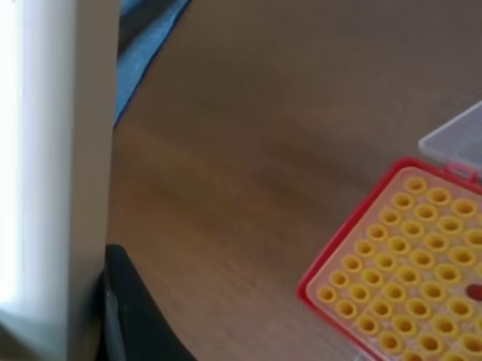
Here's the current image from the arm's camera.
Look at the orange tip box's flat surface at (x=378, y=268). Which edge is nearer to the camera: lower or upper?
The lower edge
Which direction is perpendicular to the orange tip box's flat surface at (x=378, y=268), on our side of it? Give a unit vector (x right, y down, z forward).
x=-0.30, y=-0.33, z=-0.90
